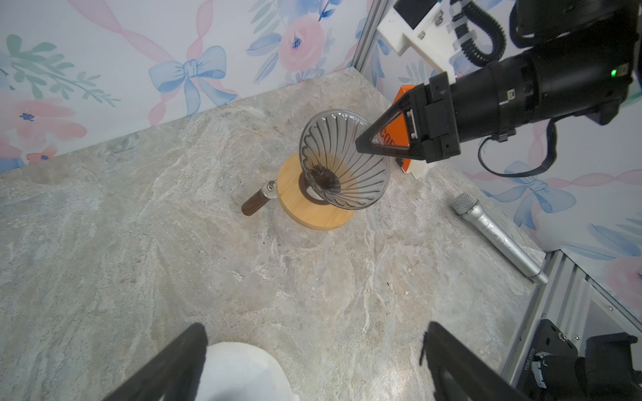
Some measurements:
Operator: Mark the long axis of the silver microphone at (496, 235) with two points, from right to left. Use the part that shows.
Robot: (545, 283) and (457, 196)
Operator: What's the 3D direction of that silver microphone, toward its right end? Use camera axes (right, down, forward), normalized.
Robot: (0.70, 0.71, -0.12)
